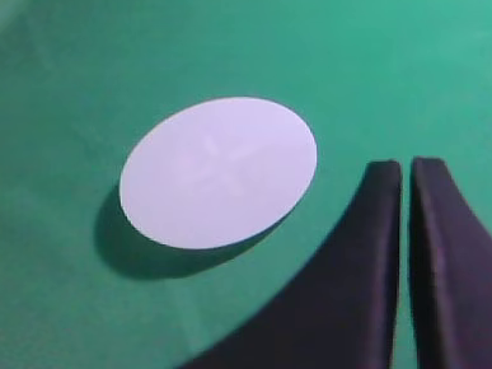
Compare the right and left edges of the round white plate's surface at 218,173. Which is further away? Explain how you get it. Normal (right, down, forward): x=-0.22, y=-0.62, z=-0.75
Result: left
